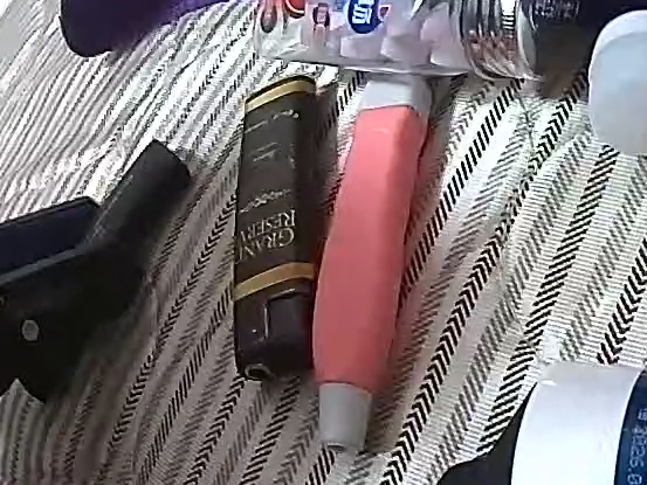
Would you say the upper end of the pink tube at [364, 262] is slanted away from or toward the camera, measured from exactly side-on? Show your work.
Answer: Ends: upper [403, 74]; lower [345, 453]
Axis, lower to upper (right, down, forward): (0.19, -0.87, 0.45)
Result: away from the camera
